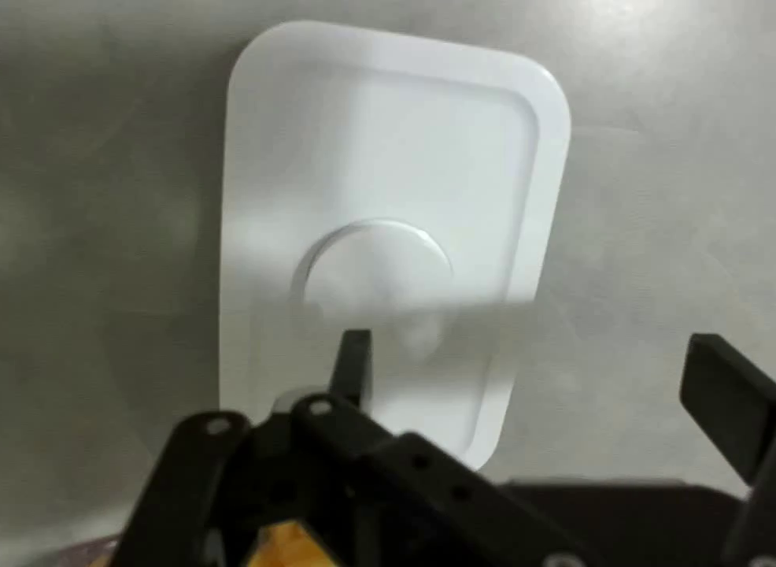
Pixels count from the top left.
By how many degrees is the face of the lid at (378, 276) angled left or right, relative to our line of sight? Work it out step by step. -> Normal (right, down, forward): (0.04, 0.34, -0.94)
Result: right by 2 deg
